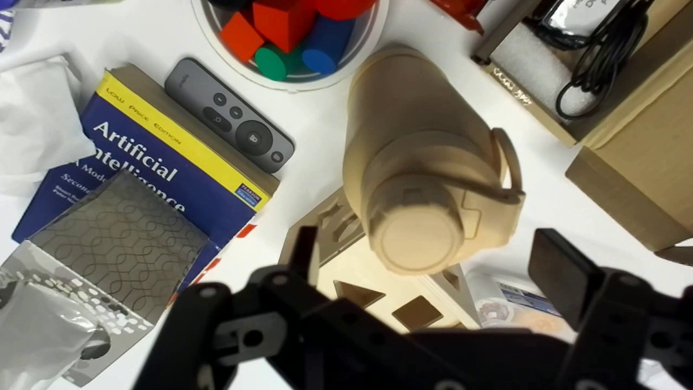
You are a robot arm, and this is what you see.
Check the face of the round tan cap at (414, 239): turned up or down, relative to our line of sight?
Down.
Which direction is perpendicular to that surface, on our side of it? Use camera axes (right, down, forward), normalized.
[-0.09, 0.44, -0.90]
